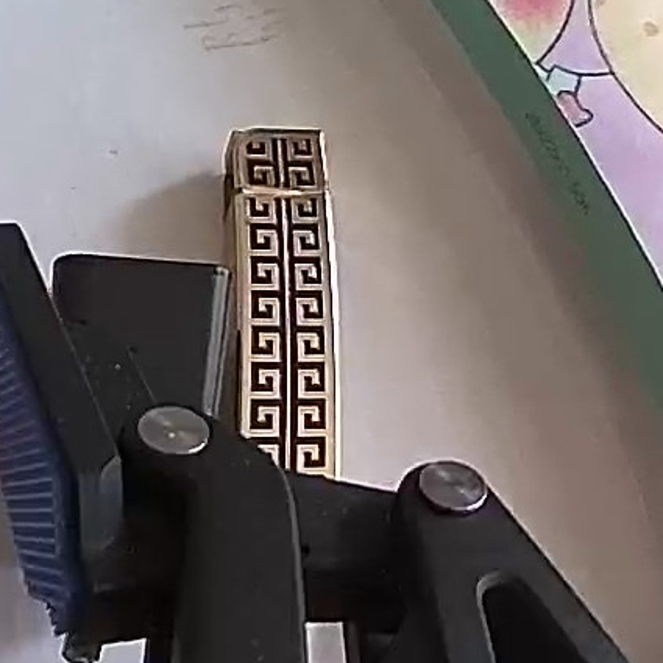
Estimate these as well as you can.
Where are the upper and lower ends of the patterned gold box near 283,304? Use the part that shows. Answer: 269,126 and 287,481
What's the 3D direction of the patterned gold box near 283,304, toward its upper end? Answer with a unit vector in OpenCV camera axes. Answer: (-0.10, -0.93, 0.36)
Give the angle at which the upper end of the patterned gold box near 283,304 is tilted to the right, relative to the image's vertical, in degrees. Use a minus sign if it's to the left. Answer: -3
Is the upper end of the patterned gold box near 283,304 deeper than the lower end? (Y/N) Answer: Y
